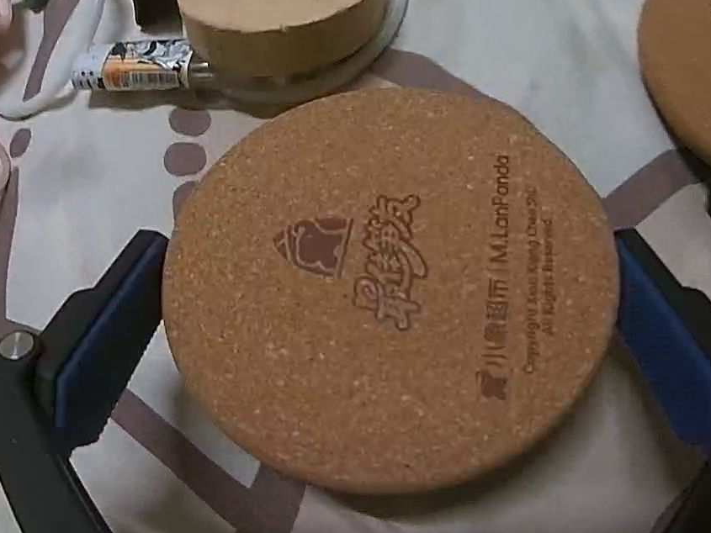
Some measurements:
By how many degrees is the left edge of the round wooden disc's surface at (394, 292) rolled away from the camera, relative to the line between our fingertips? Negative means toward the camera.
2
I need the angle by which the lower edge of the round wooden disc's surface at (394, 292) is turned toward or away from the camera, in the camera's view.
16 degrees toward
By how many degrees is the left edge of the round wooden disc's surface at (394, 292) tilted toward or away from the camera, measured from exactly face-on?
0 degrees
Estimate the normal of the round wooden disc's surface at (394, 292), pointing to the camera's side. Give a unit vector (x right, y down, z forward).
(-0.07, -0.33, -0.94)
